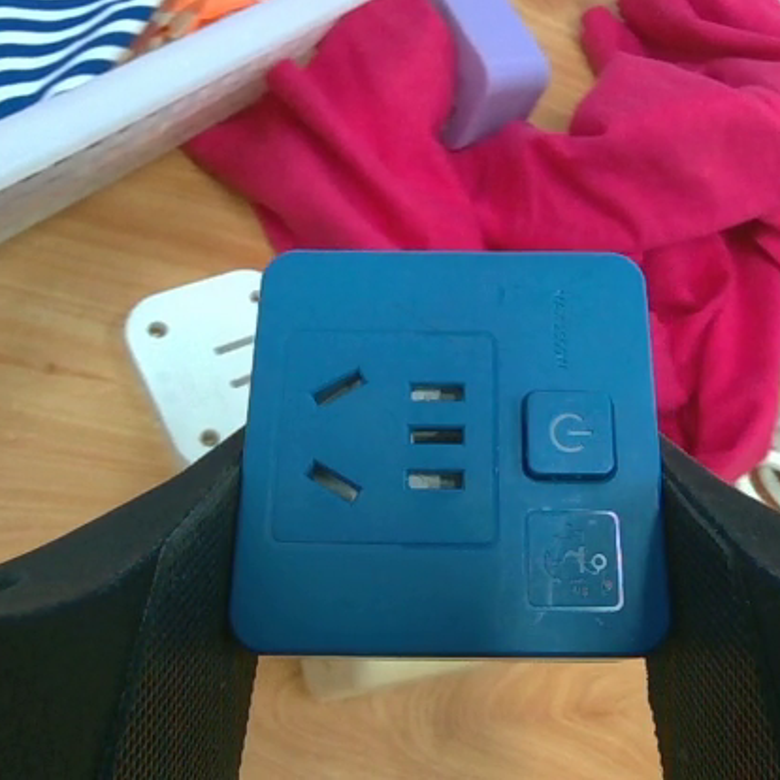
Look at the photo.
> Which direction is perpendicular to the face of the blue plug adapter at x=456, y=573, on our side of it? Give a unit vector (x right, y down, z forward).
(-0.08, -0.32, -0.94)
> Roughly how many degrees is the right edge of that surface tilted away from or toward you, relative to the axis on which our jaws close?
0°
